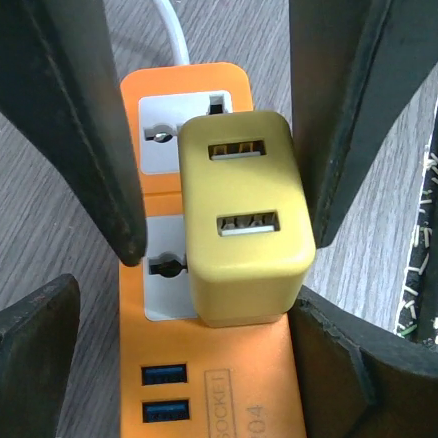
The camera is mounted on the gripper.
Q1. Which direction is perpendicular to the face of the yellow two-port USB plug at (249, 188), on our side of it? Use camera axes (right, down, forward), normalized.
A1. x=-0.02, y=-0.40, z=-0.91

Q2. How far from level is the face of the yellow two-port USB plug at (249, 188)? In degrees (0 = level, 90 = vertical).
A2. 4 degrees.

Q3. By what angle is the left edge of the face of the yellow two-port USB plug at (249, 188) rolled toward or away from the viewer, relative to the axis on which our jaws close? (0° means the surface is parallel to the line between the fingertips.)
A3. Away by 5 degrees.

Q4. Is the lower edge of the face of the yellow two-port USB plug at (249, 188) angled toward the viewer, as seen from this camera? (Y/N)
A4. Y

